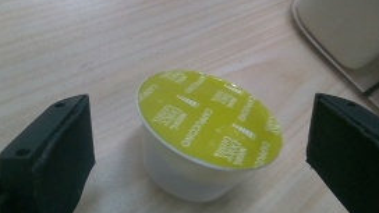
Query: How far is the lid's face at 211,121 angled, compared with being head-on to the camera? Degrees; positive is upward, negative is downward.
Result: 50
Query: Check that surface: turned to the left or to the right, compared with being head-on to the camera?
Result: To the right.
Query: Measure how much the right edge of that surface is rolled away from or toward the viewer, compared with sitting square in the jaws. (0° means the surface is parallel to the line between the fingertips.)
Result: Away from the viewer by 15 deg.
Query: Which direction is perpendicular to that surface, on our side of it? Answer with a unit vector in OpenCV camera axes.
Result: (0.30, -0.75, -0.59)
